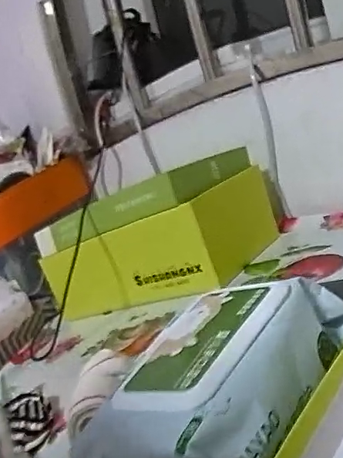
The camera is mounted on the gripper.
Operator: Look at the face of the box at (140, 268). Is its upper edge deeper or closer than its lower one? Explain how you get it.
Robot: Normal (right, down, forward): x=-0.55, y=0.38, z=-0.75
Result: closer
